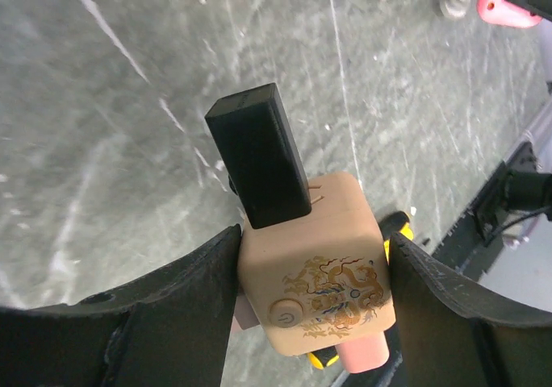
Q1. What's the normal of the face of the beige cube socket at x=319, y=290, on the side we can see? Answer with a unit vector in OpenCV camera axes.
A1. x=-0.07, y=0.41, z=-0.91

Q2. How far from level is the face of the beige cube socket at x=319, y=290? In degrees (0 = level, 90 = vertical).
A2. 38 degrees

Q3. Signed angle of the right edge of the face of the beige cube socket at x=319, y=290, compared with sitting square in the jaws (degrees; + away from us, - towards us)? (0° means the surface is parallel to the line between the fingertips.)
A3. 5

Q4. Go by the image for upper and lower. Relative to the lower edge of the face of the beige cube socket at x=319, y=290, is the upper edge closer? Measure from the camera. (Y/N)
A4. Y

